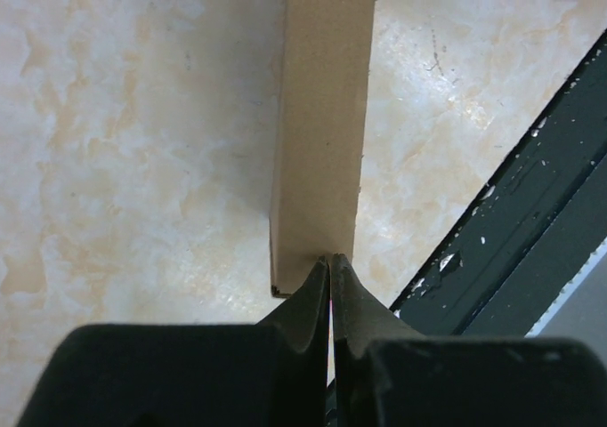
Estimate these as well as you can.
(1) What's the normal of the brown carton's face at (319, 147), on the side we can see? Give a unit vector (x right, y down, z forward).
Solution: (-0.03, 0.24, -0.97)
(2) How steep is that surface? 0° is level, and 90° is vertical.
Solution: 6 deg.
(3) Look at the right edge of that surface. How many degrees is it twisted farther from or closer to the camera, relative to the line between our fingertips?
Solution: Farther by 3 deg.
